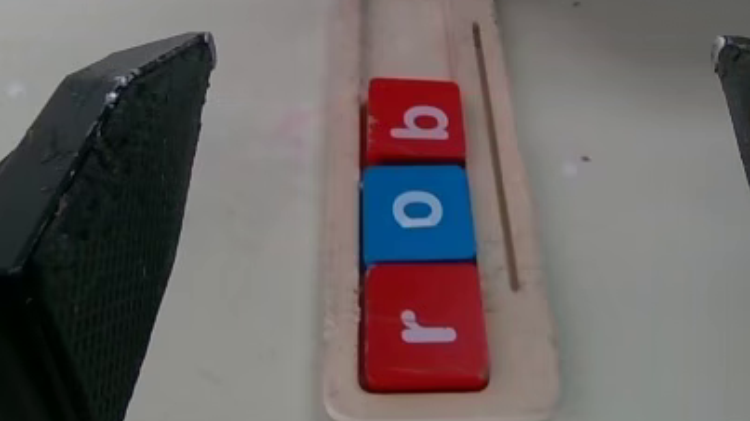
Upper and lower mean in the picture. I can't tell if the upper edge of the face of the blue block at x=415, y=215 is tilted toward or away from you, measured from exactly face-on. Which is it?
away
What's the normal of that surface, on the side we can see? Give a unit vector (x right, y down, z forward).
(0.02, -0.53, -0.85)
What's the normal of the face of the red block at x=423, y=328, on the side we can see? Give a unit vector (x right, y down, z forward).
(0.02, -0.51, -0.86)
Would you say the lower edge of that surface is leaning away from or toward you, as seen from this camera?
toward
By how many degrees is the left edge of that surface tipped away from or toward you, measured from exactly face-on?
toward by 4 degrees
